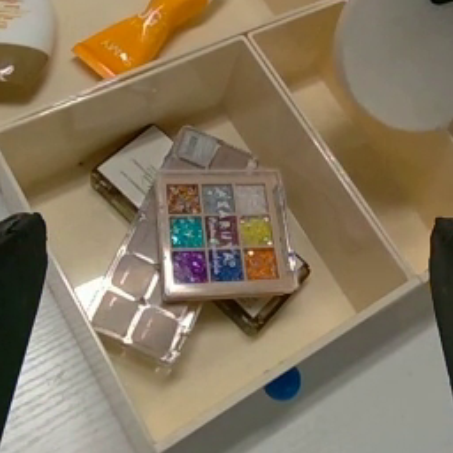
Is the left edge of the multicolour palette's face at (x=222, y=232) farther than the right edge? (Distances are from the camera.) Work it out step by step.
Normal (right, down, forward): x=0.23, y=-0.39, z=-0.89
Result: No

